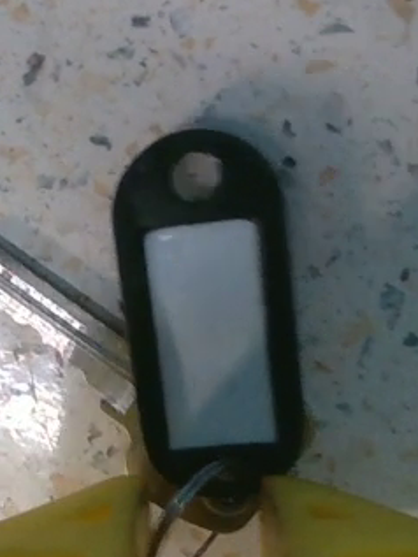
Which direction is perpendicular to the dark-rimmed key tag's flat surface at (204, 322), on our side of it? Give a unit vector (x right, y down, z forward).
[-0.04, 0.17, -0.99]
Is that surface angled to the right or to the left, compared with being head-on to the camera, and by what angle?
3° left
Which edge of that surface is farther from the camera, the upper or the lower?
Lower
